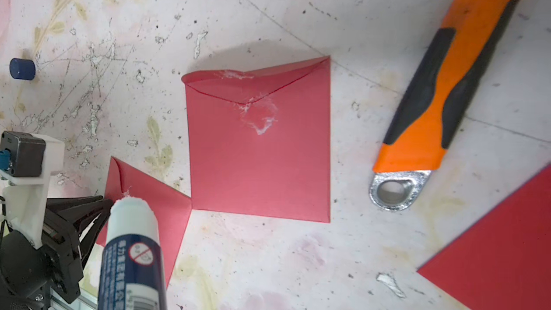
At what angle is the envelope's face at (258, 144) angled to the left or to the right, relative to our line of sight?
to the left by 13 degrees
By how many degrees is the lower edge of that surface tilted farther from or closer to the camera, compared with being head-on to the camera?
farther from the camera by 6 degrees
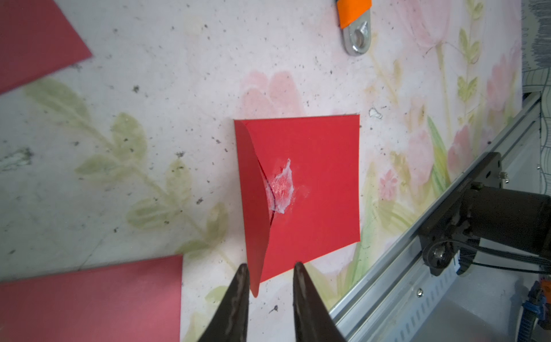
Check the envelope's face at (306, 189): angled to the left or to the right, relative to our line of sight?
to the right
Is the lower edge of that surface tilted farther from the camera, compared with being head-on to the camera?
yes
